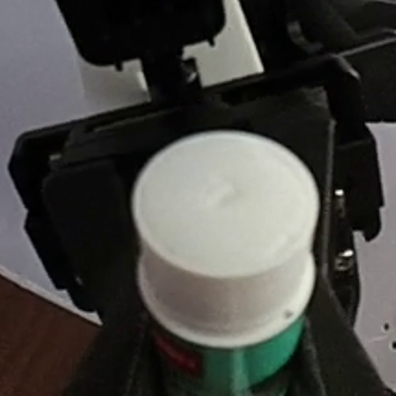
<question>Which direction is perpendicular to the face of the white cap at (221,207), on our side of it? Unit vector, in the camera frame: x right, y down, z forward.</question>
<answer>(-0.09, -0.41, -0.91)</answer>
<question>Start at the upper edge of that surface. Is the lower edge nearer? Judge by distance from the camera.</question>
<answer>yes</answer>
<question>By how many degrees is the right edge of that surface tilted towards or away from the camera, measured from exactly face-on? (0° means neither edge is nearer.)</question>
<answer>4 deg towards the camera</answer>
